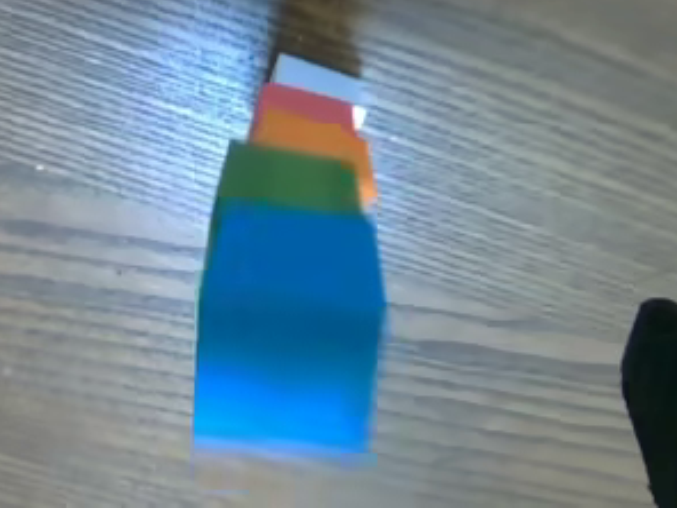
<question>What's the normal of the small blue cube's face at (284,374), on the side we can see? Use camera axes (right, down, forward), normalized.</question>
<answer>[0.06, 0.30, -0.95]</answer>
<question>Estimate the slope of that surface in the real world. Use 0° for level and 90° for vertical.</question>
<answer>13°</answer>
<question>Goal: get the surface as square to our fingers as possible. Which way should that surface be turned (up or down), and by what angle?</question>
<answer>turn it down by 22°</answer>
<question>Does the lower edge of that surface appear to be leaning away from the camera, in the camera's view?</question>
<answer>yes</answer>
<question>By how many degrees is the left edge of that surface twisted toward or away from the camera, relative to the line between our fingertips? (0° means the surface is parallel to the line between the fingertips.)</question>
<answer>away by 1°</answer>
